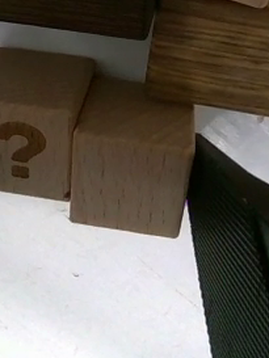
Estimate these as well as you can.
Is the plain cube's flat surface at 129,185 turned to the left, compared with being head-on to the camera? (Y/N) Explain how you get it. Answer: Normal (right, down, forward): (-0.13, 0.60, -0.79)
Result: Y
